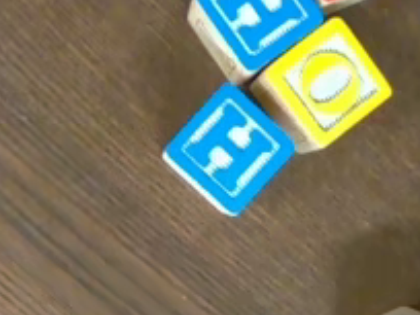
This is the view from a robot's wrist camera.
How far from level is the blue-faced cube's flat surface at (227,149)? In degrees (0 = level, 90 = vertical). 1°.
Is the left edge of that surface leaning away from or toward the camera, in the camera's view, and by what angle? 7° toward.
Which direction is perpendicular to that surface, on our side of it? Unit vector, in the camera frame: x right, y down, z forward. (0.10, -0.04, -0.99)
